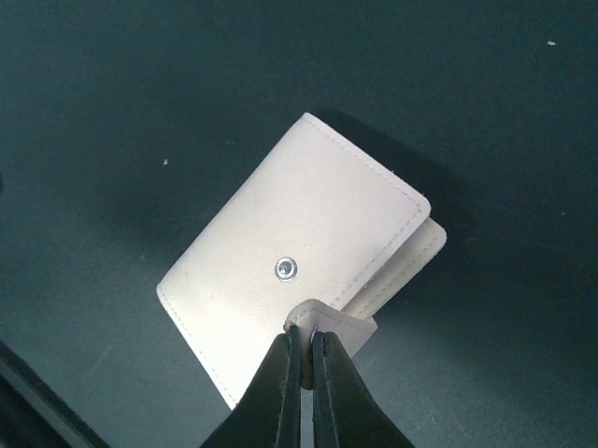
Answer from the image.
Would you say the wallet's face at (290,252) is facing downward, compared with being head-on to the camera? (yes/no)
no

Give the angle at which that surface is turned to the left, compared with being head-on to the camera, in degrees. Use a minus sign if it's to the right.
25

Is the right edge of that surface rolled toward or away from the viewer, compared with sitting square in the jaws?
toward

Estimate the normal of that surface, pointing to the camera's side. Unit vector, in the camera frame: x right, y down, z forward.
(-0.40, -0.21, -0.89)

